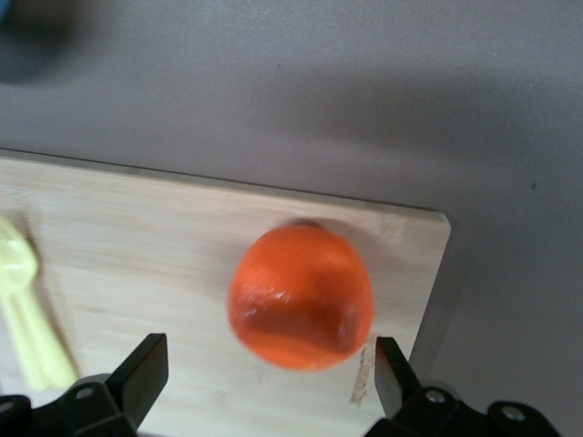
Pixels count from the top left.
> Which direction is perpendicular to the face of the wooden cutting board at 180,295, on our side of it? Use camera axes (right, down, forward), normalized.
[-0.13, 0.40, -0.91]
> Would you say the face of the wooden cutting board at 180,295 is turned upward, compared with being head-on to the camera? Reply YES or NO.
NO
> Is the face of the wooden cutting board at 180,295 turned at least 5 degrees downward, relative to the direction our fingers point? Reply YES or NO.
YES
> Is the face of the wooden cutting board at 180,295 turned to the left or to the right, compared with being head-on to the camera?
left
